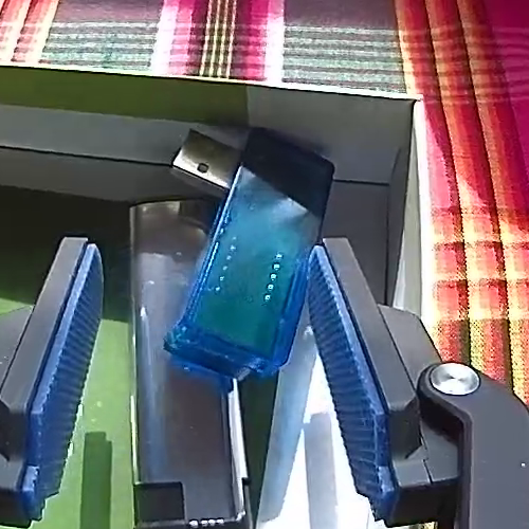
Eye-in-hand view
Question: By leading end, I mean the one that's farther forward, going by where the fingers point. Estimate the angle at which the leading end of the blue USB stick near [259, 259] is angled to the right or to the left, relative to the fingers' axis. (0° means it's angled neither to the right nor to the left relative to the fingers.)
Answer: 19° right.

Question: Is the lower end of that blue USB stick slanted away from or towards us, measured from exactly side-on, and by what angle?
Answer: 31° towards.

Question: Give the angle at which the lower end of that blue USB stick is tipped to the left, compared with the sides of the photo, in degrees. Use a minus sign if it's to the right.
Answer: 16

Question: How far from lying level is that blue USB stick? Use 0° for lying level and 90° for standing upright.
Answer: 5°.

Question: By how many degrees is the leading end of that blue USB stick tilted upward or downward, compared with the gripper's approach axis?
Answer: 31° up.

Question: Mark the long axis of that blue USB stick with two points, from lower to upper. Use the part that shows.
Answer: [224, 378] and [292, 139]

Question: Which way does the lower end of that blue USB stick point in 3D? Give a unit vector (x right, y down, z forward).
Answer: x=-0.23, y=0.84, z=-0.49

